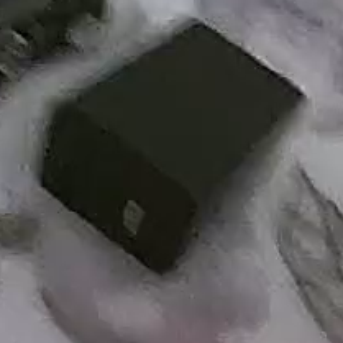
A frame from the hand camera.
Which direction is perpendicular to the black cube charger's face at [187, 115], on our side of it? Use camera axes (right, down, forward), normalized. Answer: [0.28, -0.63, -0.73]
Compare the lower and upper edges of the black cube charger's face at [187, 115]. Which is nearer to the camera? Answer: lower
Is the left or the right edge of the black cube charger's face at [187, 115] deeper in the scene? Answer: right
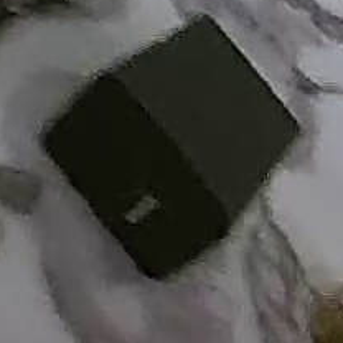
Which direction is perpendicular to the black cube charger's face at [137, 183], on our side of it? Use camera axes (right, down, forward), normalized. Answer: [-0.43, 0.39, -0.81]
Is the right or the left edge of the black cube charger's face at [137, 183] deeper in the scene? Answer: left
